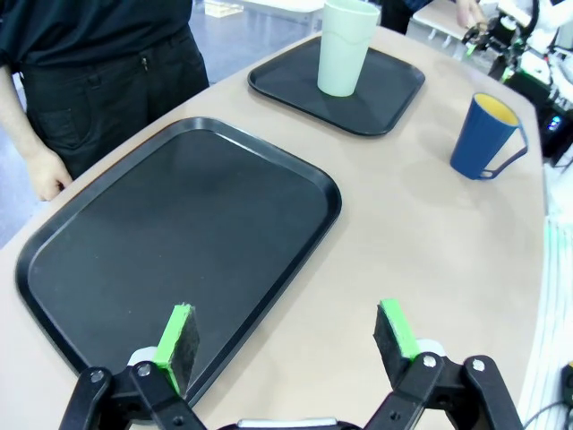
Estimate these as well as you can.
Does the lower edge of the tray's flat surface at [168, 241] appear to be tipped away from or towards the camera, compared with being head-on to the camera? Towards the camera.
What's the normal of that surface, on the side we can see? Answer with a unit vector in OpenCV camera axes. [0.10, -0.61, -0.79]
